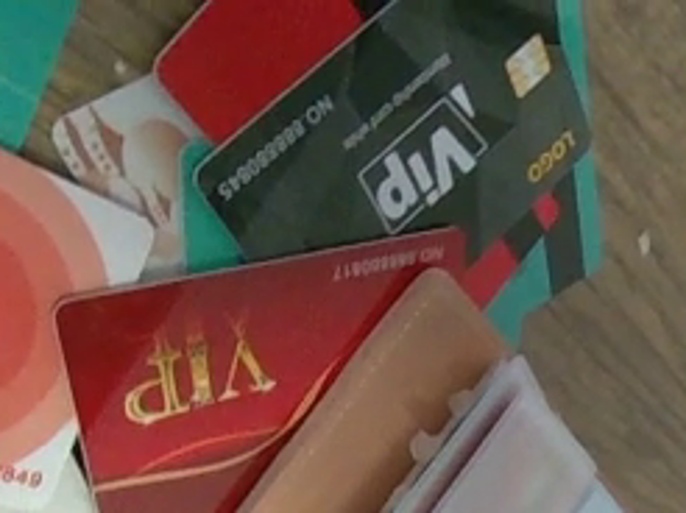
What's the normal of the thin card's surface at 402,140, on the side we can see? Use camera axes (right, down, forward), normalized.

(0.60, 0.25, -0.76)

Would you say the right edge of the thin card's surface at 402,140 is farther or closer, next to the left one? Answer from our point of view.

farther

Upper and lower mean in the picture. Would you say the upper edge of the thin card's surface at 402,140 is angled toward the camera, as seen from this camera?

yes

